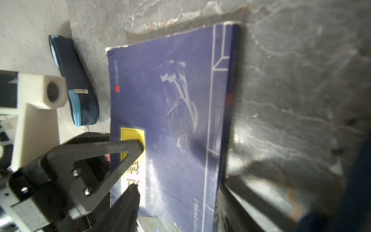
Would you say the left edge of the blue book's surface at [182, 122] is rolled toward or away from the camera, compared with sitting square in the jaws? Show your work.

Normal (right, down, forward): (-0.59, 0.24, -0.77)
Line between the fingertips: (1.00, 0.00, 0.07)
Result: away

